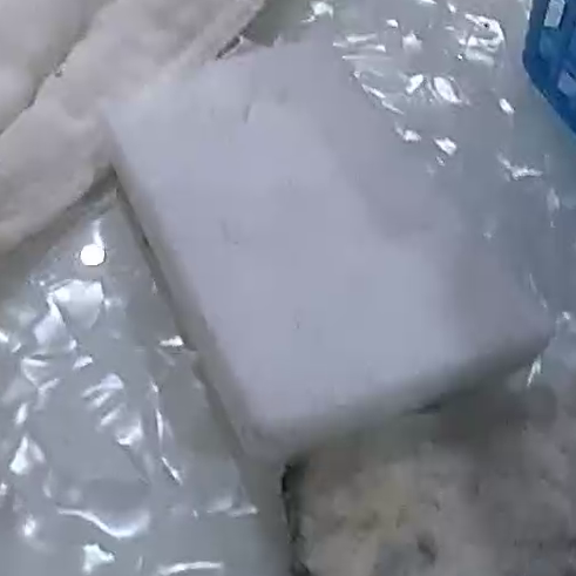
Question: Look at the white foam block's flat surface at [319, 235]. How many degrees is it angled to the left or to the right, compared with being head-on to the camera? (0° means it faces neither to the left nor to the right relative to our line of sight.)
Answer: To the right by 5°.

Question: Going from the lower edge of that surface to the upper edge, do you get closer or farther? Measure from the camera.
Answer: Farther.

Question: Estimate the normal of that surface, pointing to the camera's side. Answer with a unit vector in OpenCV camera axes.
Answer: [0.03, -0.56, -0.83]

